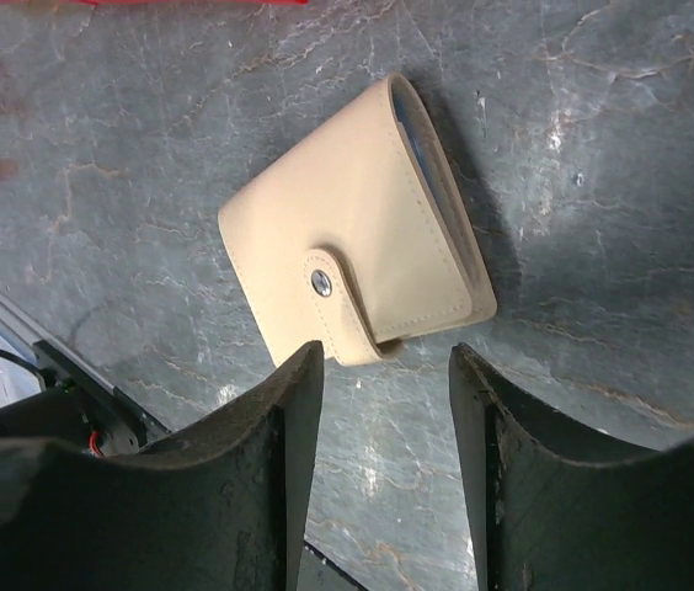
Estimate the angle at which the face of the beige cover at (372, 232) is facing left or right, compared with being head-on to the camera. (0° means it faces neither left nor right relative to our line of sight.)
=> 41 degrees left
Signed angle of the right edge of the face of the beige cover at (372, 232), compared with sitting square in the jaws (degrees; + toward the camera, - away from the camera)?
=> 38
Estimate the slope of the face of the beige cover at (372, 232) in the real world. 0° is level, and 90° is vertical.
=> 1 degree
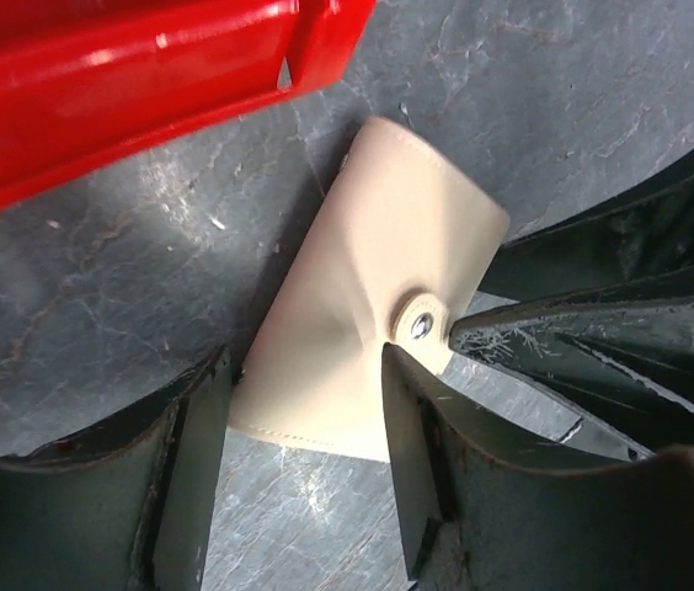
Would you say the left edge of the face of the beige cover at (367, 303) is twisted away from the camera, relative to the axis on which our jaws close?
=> no
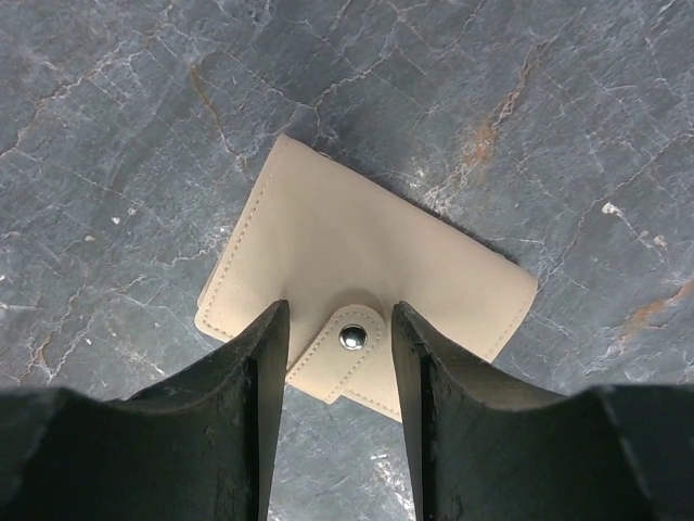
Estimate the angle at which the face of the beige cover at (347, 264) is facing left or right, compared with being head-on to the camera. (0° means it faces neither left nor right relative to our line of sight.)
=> 0 degrees
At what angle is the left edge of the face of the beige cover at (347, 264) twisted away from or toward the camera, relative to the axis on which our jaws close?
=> 1 degree away from the camera
